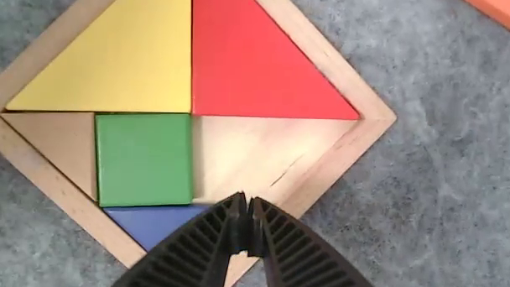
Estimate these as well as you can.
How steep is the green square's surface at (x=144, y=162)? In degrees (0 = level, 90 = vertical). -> 1 deg
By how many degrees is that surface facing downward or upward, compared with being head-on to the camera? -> Down by 6 deg
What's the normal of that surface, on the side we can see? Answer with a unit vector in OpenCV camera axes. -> (0.08, 0.06, -0.99)
